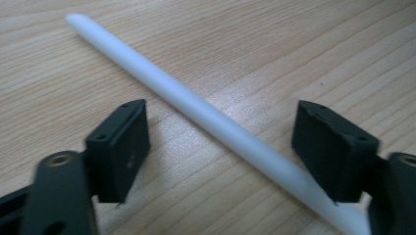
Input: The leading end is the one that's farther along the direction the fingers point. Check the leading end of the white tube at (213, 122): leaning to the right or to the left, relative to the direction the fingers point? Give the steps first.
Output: Ends: left (67, 16); right (368, 234)
Axis, right to left (right, down, forward): x=-0.80, y=-0.58, z=0.18
Fingers: x=0.00, y=-0.30, z=0.95
Result: Left.
